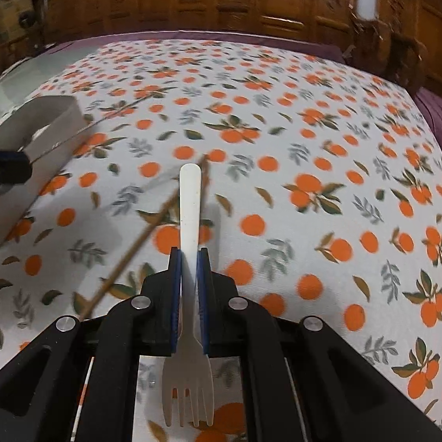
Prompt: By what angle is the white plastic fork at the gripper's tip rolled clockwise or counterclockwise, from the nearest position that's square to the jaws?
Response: 1° counterclockwise

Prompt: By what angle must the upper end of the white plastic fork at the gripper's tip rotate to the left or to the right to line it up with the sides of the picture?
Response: 0°

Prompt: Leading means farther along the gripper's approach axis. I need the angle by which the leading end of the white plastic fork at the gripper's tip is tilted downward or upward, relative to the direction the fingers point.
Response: 49° upward

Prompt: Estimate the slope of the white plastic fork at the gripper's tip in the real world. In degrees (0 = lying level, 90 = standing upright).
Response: 13°

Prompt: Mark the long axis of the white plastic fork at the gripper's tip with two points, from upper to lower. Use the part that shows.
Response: (188, 163) and (190, 426)

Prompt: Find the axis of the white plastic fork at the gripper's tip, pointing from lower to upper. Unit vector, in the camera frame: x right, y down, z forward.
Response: [-0.06, -0.94, 0.34]

